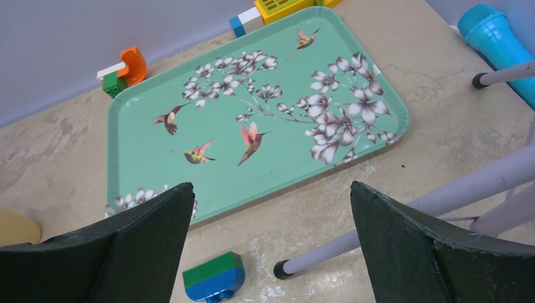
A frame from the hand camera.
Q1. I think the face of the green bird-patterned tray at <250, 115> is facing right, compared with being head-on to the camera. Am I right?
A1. nope

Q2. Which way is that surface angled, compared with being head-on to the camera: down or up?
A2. up

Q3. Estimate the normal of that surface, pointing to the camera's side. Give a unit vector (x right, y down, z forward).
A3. [-0.26, -0.45, -0.85]

